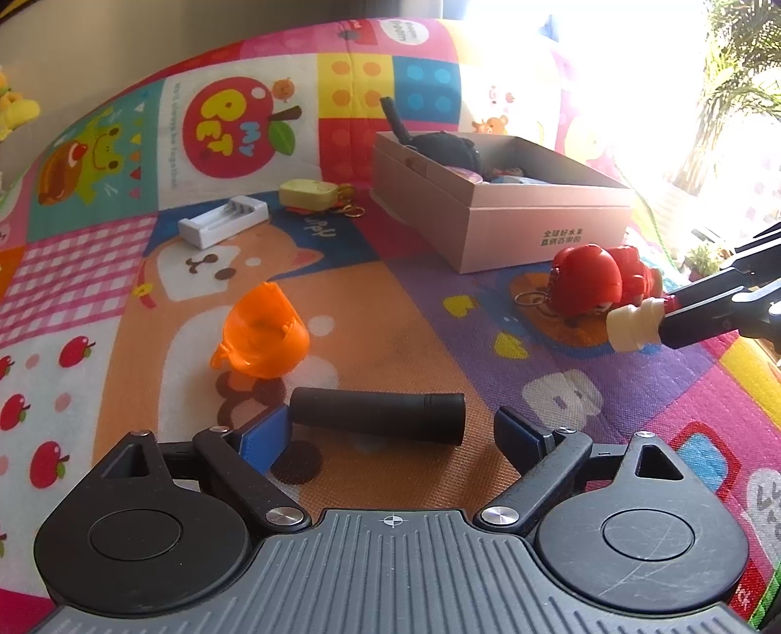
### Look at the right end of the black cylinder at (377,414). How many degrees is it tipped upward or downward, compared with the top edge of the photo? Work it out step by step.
Ends: right (465,422); left (289,403)
Result: Downward by 6°.

